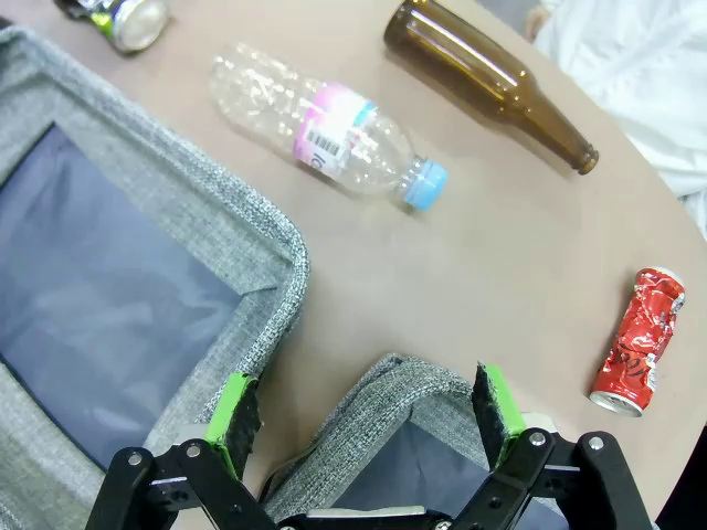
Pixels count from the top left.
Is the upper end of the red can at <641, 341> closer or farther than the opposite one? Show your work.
Ends: upper <665, 269>; lower <611, 411>
Axis, lower to upper (right, down, forward): (0.52, -0.84, 0.16)
Result: Farther.

